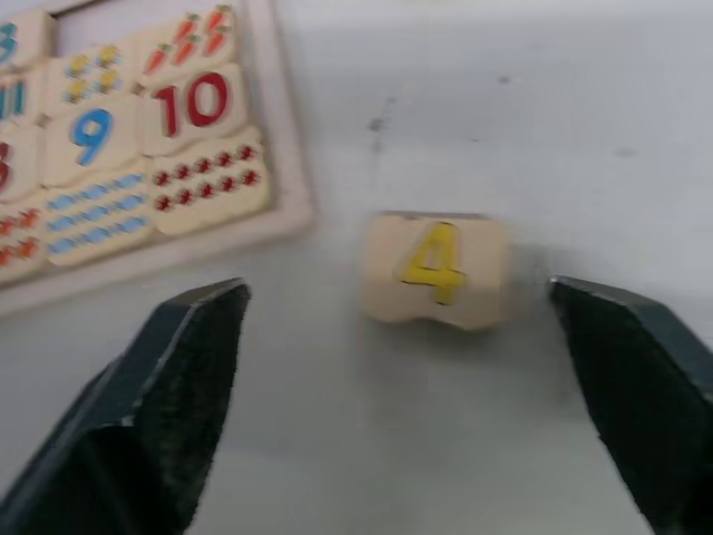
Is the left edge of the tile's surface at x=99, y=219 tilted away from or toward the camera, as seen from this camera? away
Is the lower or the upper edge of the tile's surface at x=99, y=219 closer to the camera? lower
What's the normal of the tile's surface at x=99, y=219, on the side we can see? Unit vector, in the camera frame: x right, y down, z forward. [-0.16, -0.28, -0.95]
